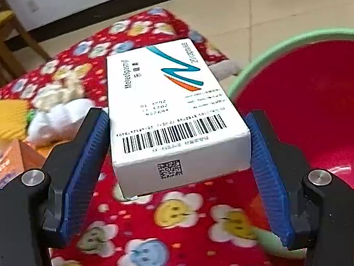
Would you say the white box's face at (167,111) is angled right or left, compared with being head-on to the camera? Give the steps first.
Normal (right, down, forward): x=-0.13, y=-0.73, z=-0.67
Result: left
